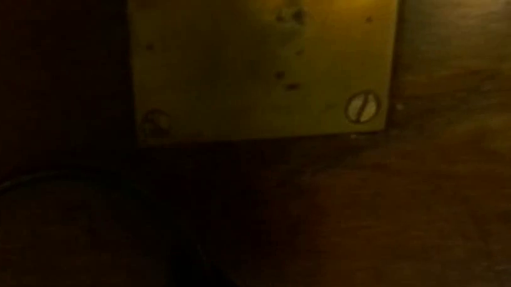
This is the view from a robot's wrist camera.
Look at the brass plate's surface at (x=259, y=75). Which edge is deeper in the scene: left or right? Right
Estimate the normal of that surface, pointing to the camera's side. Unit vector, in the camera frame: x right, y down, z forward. [0.17, 0.20, -0.96]
